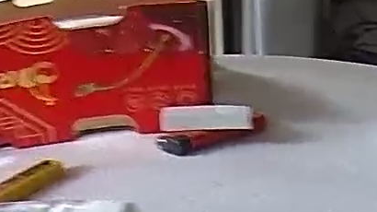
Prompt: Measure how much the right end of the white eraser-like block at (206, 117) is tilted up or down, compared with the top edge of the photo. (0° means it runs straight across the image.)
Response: Up by 3°.

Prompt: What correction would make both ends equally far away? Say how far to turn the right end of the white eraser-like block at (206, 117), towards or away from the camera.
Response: Turn it towards the camera by 3°.

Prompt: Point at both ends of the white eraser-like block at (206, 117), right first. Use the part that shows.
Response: (253, 116) and (159, 121)

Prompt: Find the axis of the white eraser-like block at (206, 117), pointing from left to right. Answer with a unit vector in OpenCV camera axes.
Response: [1.00, -0.08, 0.02]

